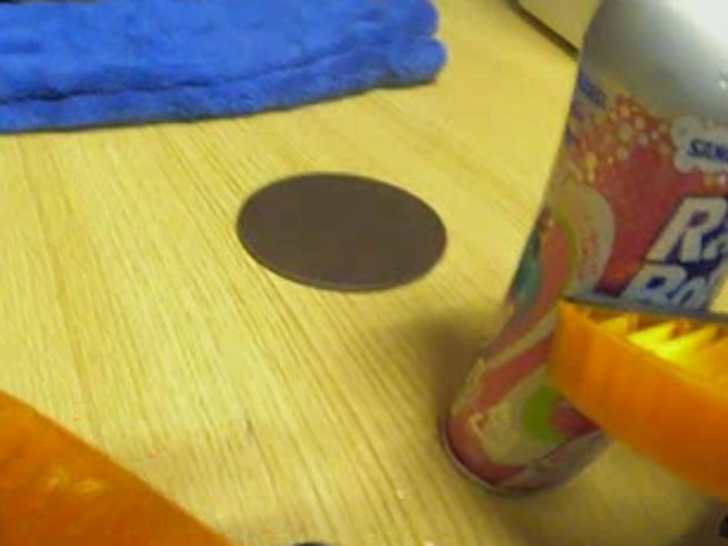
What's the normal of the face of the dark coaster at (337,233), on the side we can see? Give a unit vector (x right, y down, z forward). x=0.17, y=-0.79, z=-0.60
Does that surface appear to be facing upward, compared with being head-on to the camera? Yes
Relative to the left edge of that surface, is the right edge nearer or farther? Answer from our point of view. Farther
